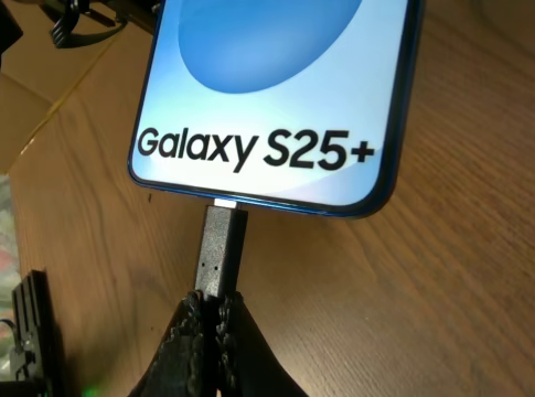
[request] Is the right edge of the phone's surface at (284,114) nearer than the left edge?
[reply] Yes
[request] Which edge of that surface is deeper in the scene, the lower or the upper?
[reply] The upper edge
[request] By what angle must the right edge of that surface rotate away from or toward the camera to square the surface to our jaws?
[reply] Turn it away from the camera by 31 degrees
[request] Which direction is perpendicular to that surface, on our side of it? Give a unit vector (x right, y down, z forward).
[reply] x=-0.36, y=-0.16, z=-0.92
